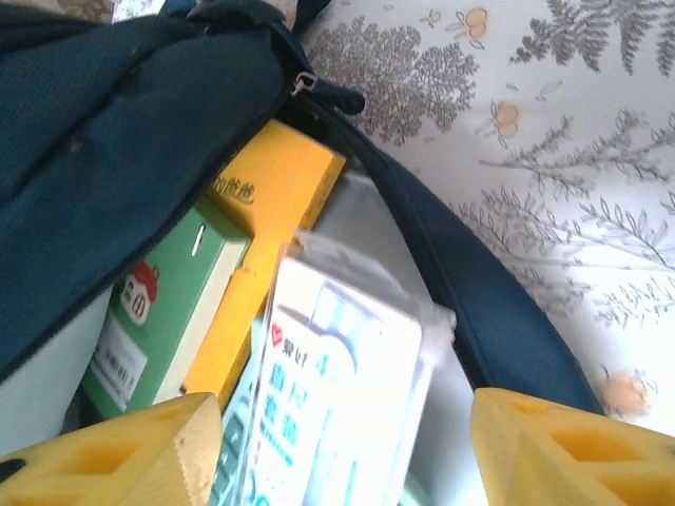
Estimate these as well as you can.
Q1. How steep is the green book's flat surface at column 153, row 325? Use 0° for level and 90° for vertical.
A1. 12°

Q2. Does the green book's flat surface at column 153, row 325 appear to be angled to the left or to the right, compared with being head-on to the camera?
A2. left

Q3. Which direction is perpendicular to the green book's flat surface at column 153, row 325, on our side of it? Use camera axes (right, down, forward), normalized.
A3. x=-0.47, y=0.04, z=-0.88

